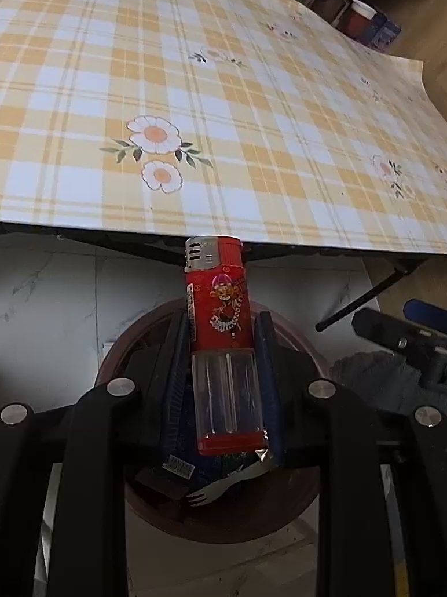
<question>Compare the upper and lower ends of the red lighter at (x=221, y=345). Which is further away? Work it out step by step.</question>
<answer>Ends: lower (x=233, y=453); upper (x=210, y=235)
Axis, upper to lower (right, down, forward): x=0.10, y=0.92, z=-0.38
Result: The upper end</answer>
